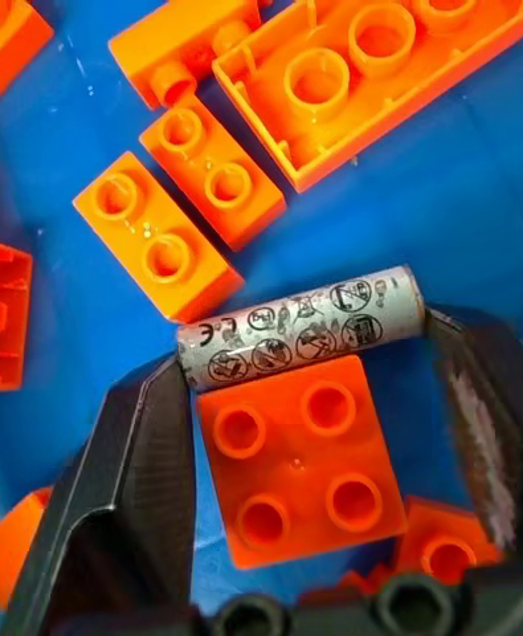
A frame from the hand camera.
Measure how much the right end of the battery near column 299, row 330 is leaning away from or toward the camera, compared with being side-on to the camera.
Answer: 0 degrees.
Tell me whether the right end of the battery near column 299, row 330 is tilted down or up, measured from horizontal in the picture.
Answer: Up.
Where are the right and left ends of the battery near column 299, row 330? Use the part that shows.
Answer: column 421, row 295 and column 181, row 365
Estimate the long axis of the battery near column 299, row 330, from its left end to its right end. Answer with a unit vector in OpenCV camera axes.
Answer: [0.96, -0.28, -0.06]
